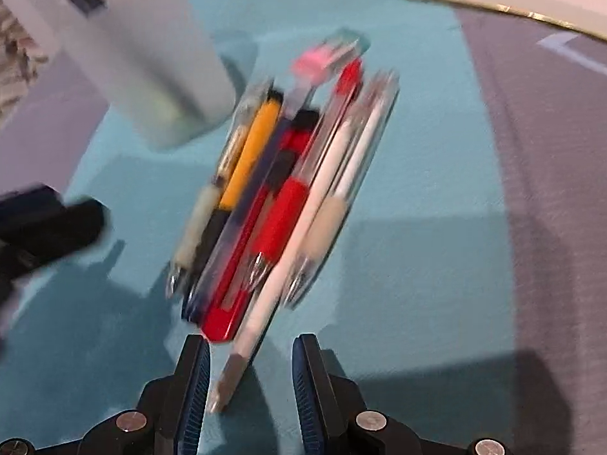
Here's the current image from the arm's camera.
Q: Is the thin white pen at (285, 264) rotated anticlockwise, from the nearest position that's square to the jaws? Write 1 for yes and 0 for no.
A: 0
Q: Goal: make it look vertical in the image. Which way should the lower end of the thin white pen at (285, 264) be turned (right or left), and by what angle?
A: turn it 25° right
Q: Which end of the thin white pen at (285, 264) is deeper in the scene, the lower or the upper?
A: upper
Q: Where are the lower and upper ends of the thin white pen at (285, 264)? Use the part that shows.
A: (212, 413) and (353, 113)
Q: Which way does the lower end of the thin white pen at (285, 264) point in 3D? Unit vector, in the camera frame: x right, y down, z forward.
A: [-0.39, 0.84, -0.38]
